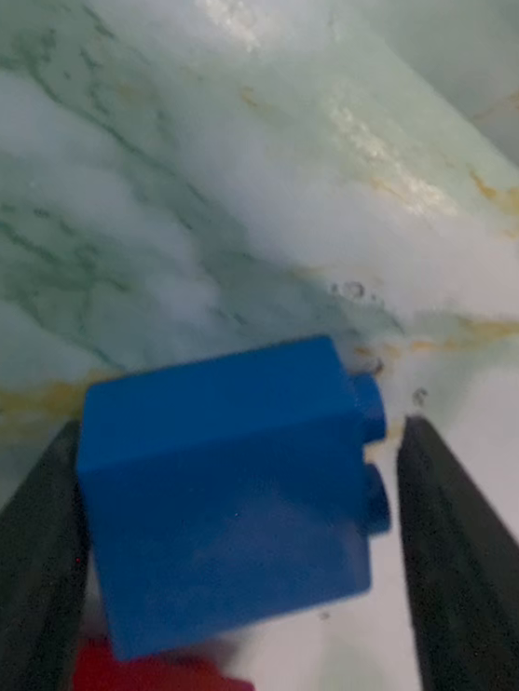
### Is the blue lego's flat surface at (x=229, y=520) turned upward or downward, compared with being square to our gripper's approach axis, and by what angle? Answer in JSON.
{"direction": "up", "degrees": 15}

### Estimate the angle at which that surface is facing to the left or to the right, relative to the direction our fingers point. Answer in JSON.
{"direction": "right", "degrees": 9}

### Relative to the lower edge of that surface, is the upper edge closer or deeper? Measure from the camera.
closer

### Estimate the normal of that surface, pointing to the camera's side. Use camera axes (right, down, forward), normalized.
[0.19, 0.52, -0.83]

